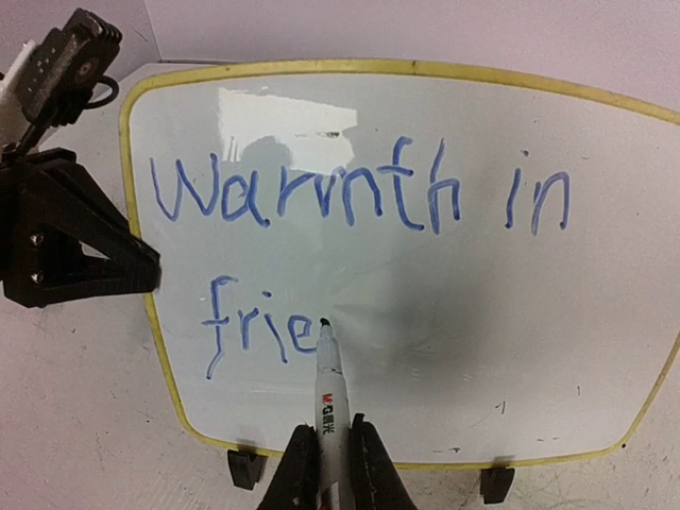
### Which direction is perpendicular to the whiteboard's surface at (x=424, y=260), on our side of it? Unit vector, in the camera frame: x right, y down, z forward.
[-0.11, 0.35, -0.93]

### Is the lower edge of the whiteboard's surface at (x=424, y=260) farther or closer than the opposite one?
Farther.

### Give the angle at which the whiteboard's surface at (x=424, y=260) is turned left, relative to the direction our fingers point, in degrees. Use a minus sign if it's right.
8

